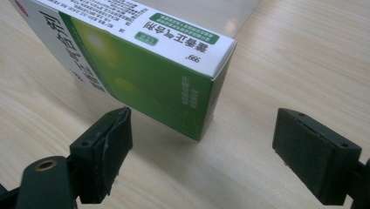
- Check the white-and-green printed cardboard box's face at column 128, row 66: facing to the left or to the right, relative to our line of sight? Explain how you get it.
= Normal (right, down, forward): x=-0.48, y=0.77, z=-0.41
Result: left
